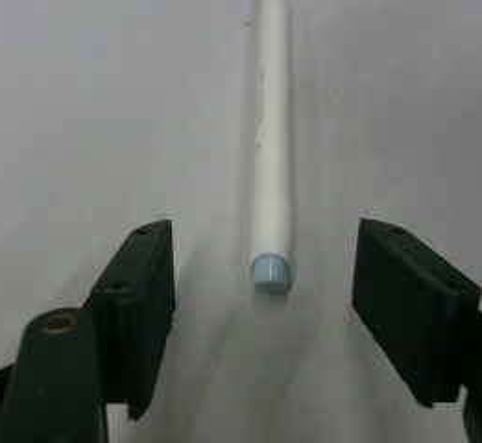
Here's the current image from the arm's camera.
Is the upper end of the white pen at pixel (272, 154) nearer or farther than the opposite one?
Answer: Farther
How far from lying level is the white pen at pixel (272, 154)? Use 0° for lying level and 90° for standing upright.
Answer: 0°
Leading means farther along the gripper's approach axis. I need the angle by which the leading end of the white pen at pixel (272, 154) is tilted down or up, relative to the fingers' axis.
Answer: 43° up
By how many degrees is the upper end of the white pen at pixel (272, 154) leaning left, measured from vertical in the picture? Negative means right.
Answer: -1
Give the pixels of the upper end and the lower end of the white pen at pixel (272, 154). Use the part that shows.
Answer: (274, 0) and (271, 292)
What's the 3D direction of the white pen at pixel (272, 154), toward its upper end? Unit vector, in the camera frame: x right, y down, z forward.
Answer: [0.05, -0.87, 0.49]
